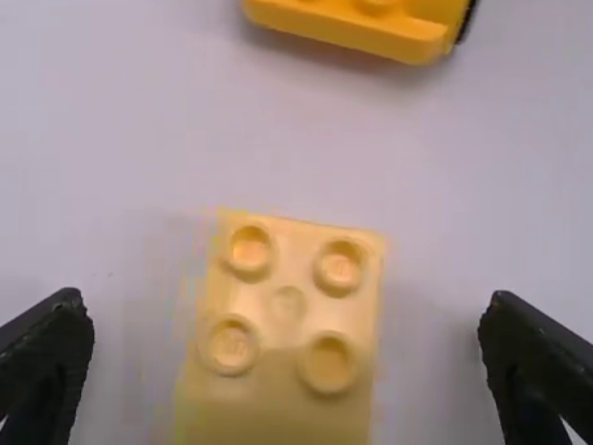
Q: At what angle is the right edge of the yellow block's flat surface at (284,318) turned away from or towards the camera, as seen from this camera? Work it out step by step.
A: Normal (right, down, forward): (0.04, -0.34, -0.94)
Result: 1° away from the camera
